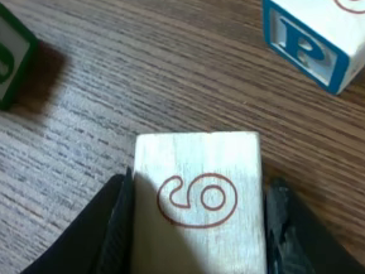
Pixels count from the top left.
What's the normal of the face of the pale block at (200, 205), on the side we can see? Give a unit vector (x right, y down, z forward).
x=-0.11, y=-0.24, z=-0.97
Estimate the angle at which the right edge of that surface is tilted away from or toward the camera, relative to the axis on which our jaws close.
4 degrees toward the camera.
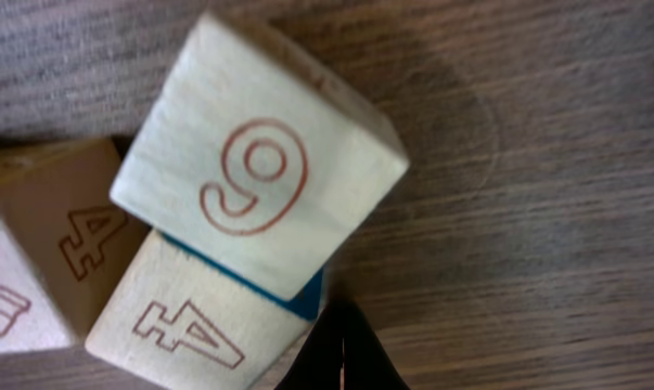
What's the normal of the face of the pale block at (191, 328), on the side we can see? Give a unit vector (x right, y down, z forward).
x=-0.04, y=0.40, z=-0.92
